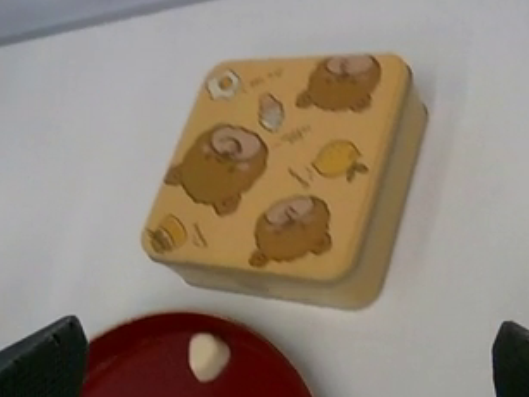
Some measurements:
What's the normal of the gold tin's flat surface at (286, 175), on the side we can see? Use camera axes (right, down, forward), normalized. x=-0.46, y=-0.48, z=-0.75
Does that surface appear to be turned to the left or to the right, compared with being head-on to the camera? left
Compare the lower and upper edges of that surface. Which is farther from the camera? upper
